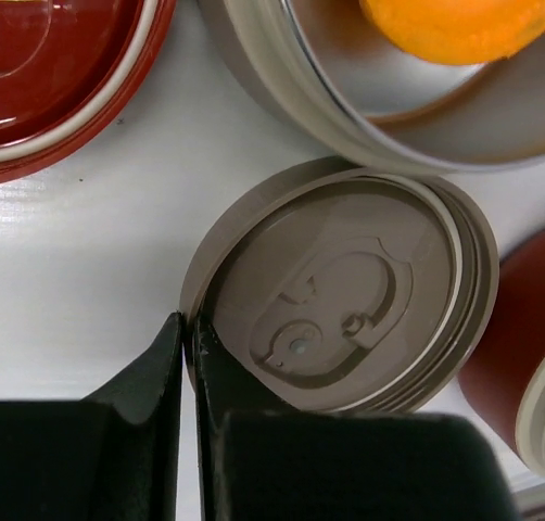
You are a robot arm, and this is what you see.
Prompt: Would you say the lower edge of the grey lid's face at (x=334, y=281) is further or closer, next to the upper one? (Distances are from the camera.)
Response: Further

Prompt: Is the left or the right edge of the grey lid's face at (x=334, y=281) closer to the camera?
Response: Left

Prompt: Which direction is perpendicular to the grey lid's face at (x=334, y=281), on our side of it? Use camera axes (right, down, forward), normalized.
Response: [0.30, 0.45, -0.84]

